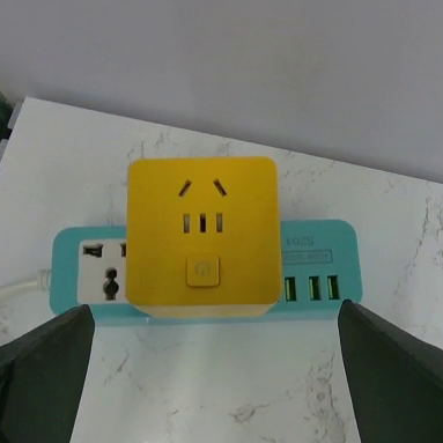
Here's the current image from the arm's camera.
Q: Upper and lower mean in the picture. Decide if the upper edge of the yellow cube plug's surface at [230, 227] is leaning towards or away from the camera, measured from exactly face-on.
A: away
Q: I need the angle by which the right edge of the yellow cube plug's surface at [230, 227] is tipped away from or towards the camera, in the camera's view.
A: 0°
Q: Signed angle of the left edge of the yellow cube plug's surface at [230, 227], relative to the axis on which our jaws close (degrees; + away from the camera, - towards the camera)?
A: 1
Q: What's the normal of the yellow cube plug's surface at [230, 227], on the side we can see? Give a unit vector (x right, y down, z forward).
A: (-0.01, -0.28, -0.96)
